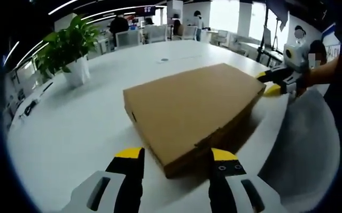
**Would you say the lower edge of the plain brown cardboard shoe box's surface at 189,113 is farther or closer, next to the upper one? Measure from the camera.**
closer

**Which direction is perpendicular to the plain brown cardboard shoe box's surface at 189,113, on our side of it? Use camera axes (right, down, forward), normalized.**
x=0.01, y=-0.73, z=-0.68

